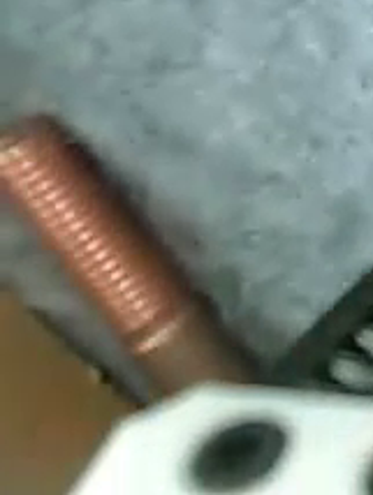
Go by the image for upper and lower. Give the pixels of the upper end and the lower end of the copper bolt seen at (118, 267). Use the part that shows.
(11, 127) and (224, 402)
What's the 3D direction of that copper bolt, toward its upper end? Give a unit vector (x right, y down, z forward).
[-0.55, -0.78, -0.30]
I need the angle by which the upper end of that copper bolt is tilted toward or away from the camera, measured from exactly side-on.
Toward by 17 deg.
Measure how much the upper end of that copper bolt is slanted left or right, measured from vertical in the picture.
Left by 38 deg.
